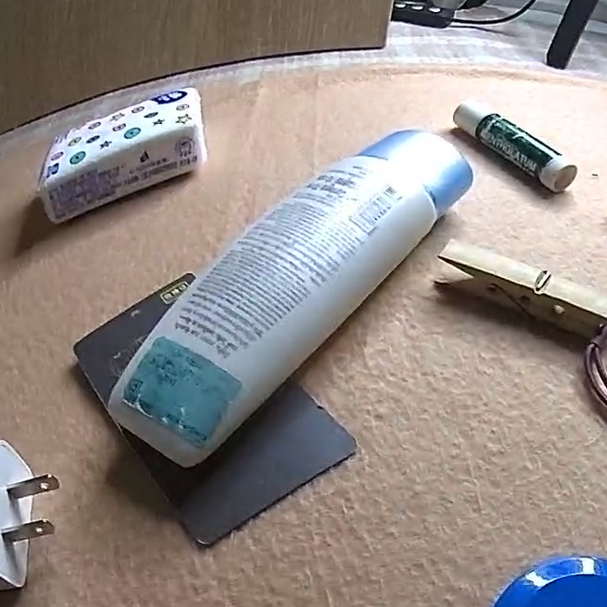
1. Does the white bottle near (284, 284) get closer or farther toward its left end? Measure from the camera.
closer
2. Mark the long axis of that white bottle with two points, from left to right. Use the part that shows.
(138, 445) and (454, 149)
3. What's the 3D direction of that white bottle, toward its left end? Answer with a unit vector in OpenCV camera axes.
x=-0.65, y=0.62, z=-0.45
